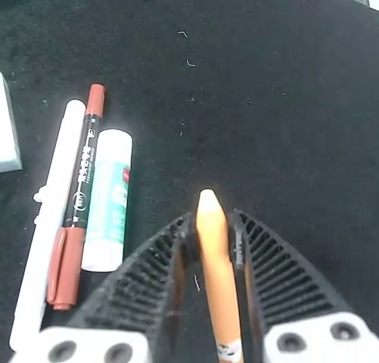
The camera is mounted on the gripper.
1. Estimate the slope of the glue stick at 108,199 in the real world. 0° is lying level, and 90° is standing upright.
0 degrees
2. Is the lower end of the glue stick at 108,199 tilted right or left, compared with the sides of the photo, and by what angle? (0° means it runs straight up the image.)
Left by 4 degrees
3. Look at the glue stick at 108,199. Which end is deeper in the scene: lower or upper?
Upper
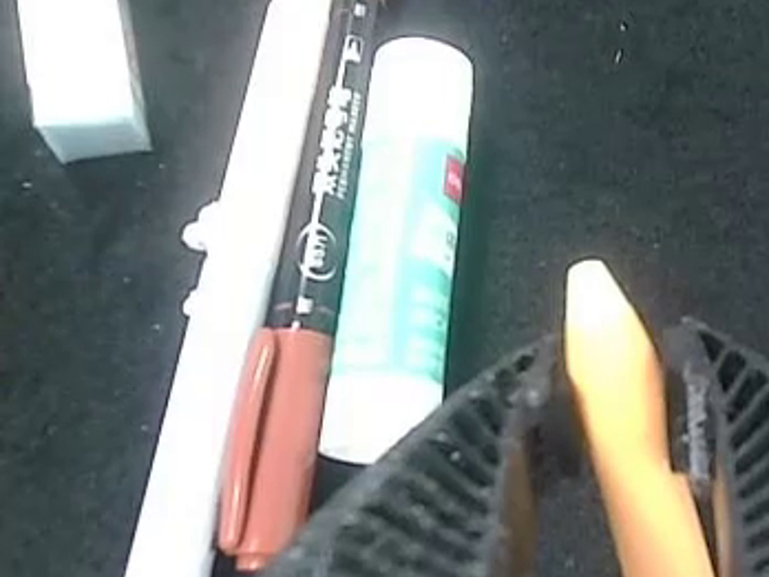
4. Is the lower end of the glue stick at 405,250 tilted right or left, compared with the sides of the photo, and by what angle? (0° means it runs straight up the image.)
Left by 9 degrees
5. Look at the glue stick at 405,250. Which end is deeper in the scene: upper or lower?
Upper
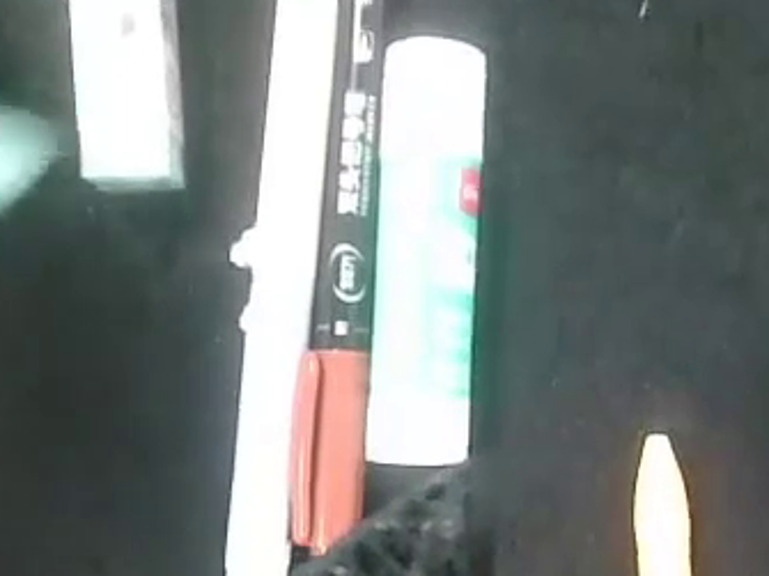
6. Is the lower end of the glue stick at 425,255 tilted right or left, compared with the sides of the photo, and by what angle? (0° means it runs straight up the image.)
Left by 3 degrees
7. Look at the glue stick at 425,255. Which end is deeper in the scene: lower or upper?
Upper
